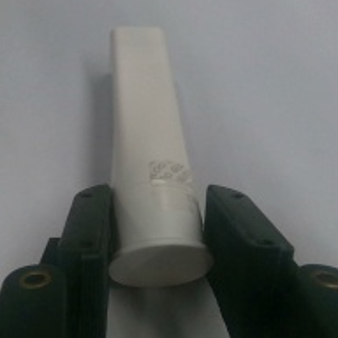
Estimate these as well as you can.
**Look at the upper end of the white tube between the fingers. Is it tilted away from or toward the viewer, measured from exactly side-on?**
away from the viewer

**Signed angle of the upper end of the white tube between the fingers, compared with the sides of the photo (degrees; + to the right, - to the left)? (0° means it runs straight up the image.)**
-6

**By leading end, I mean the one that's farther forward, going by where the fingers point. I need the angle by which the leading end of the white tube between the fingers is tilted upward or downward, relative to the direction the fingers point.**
upward by 37°

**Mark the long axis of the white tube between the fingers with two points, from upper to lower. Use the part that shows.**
<135, 26> and <164, 286>

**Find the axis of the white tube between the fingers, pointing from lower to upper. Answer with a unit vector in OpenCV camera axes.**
(-0.11, -0.78, 0.61)

